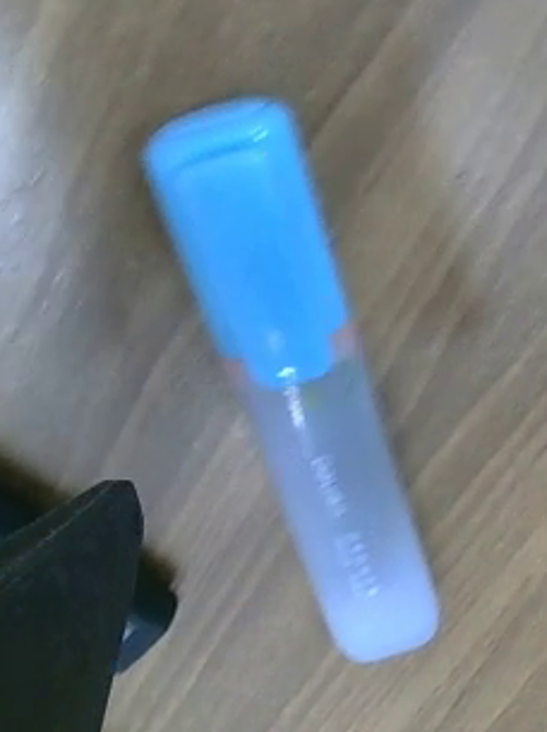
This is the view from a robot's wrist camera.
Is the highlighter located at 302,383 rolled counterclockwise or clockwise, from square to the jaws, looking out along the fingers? CCW
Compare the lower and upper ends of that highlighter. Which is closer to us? Upper
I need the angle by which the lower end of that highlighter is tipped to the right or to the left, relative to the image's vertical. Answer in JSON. {"direction": "right", "degrees": 20}
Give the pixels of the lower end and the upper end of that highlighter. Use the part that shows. 399,653 and 204,108
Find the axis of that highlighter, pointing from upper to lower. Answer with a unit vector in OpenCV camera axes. [0.30, 0.81, 0.51]
